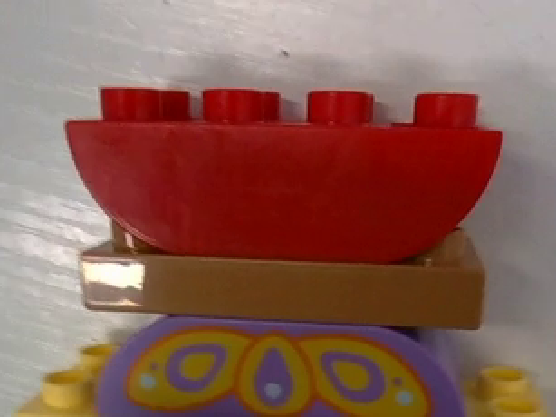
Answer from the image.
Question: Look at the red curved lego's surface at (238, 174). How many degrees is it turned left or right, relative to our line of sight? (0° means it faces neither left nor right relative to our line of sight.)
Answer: 14° left.

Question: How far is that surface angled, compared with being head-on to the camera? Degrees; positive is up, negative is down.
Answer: -7

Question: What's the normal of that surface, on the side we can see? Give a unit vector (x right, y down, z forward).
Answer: (-0.19, 0.16, -0.97)

